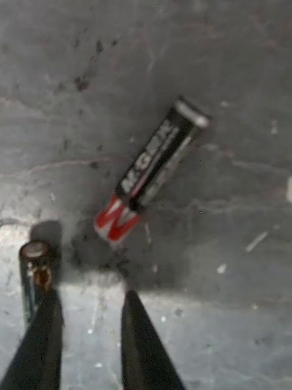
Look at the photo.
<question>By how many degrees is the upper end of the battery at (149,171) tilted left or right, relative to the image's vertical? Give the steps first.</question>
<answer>Ends: upper (193,104); lower (104,239)
Result: 33° right</answer>
